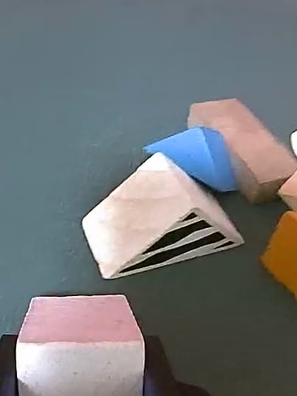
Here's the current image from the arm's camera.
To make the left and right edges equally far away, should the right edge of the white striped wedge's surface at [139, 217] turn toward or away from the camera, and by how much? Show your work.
Normal (right, down, forward): (-0.51, -0.34, -0.79)
Result: Turn it 34° away from the camera
